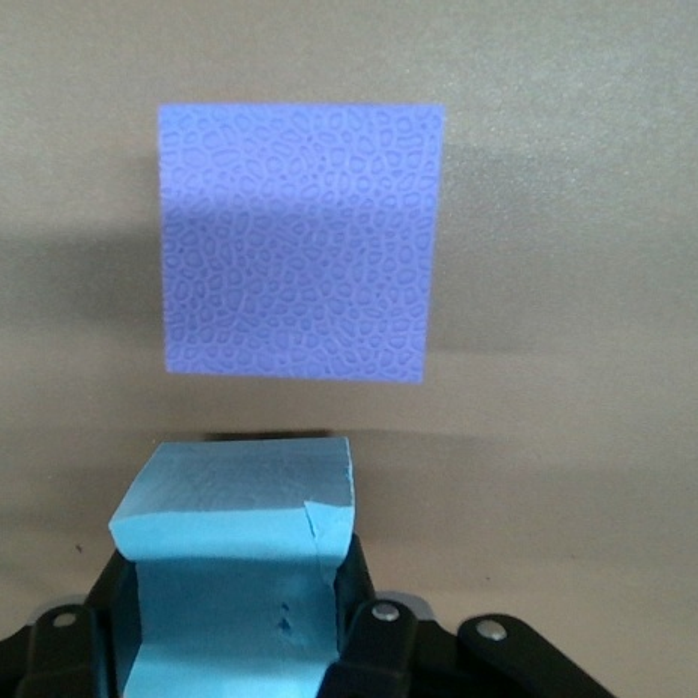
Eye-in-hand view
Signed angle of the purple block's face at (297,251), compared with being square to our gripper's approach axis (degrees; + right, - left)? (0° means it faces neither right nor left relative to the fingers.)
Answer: -7
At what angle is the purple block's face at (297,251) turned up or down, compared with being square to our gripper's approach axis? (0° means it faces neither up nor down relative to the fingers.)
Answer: 11° down
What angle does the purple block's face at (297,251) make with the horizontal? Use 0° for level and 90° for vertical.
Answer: 3°
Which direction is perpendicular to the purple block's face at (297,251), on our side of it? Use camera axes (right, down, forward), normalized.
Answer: x=0.00, y=0.28, z=-0.96
